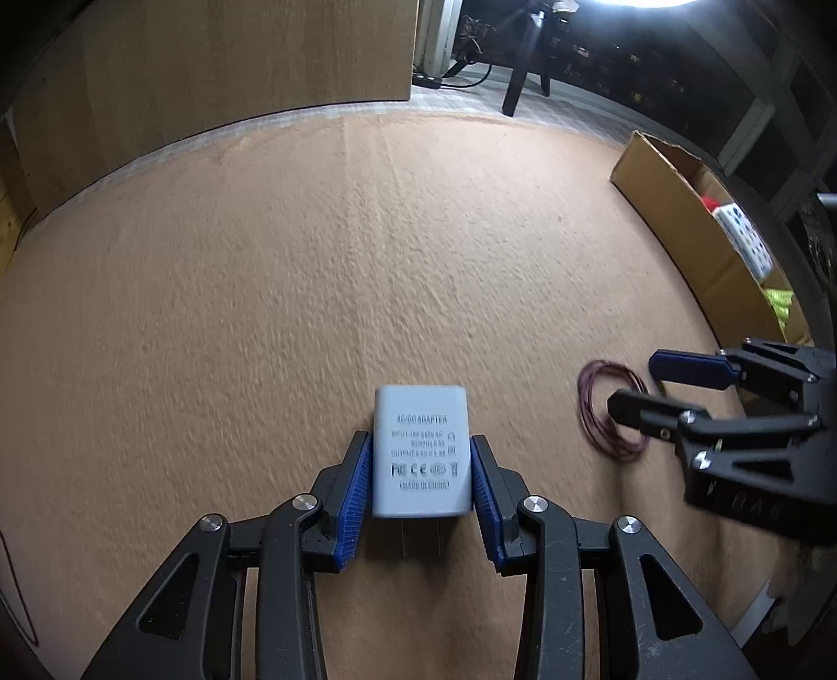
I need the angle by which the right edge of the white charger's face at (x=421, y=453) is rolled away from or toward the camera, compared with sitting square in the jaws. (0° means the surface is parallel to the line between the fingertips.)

5 degrees away.

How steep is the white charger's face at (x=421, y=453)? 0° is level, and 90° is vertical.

0 degrees.

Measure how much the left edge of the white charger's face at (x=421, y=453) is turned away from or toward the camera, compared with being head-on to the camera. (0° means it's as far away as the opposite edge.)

6 degrees toward.

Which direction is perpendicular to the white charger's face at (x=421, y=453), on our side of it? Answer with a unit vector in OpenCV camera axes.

[0.10, -0.45, -0.89]

